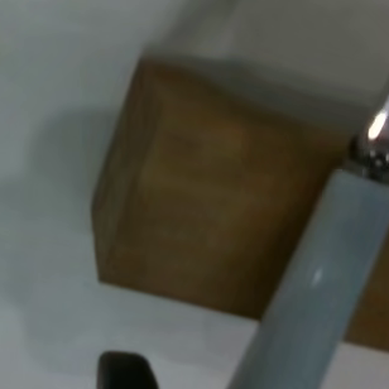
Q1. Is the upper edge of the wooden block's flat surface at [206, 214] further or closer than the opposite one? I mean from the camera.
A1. Closer.

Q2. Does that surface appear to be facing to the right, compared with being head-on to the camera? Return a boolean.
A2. True

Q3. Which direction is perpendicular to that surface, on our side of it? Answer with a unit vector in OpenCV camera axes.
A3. [0.18, 0.37, -0.91]

